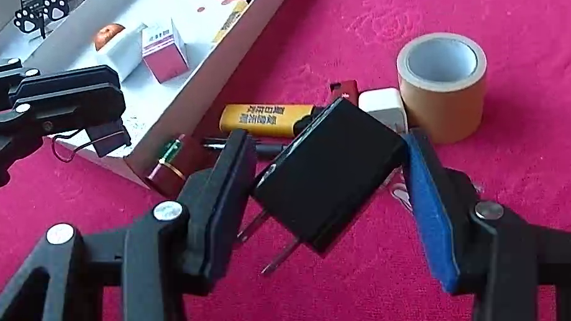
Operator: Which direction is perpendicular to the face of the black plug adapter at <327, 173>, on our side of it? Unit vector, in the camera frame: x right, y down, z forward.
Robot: (-0.15, -0.22, -0.96)
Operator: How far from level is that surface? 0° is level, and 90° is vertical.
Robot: 22 degrees
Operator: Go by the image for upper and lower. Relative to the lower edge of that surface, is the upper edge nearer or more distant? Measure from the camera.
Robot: more distant
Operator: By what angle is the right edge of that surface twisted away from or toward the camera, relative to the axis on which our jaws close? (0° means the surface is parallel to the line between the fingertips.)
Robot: 3 degrees toward
